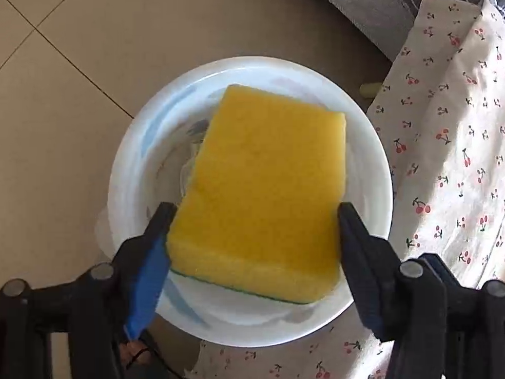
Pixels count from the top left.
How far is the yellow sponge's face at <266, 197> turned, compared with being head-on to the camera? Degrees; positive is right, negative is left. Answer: 6
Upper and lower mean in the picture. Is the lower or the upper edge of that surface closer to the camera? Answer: lower
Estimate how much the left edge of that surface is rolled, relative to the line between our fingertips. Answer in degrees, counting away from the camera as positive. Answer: -3
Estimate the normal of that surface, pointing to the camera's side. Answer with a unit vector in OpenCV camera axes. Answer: [0.06, -0.48, -0.87]
